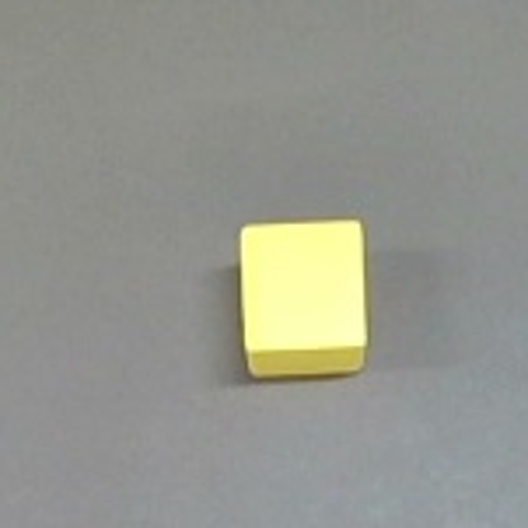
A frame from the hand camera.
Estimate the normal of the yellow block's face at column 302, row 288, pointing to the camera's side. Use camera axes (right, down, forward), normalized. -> [-0.06, -0.25, -0.97]
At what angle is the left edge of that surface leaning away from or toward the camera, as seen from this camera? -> away from the camera by 2°
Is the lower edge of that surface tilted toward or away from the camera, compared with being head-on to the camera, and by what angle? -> toward the camera by 13°
